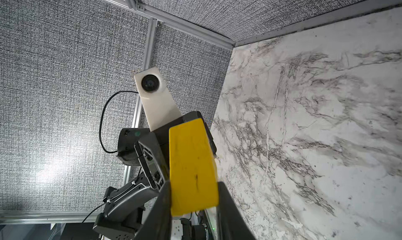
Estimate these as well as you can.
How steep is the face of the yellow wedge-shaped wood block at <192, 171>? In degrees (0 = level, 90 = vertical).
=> 55 degrees.
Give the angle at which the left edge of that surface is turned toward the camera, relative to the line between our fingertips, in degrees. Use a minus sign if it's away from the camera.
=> -14
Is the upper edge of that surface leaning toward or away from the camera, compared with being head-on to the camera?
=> Away from the camera.
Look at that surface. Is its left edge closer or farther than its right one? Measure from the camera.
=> Farther.
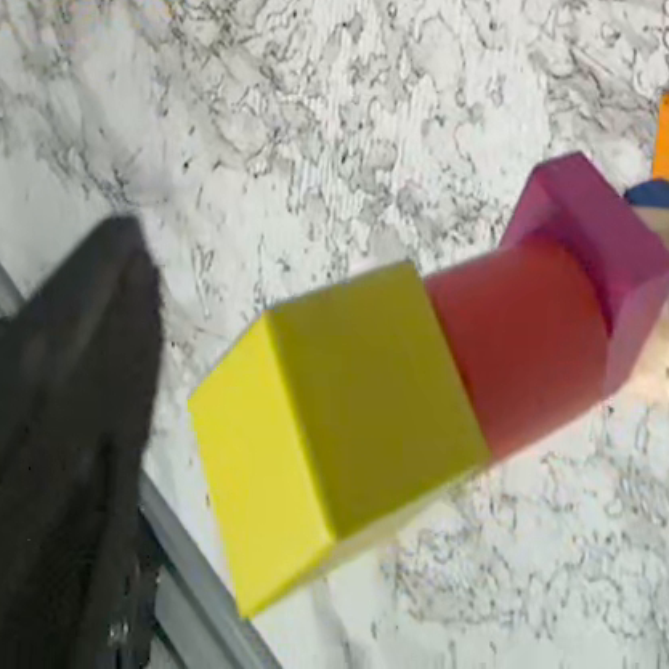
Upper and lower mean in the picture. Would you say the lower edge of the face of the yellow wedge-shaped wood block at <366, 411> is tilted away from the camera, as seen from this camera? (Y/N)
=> N
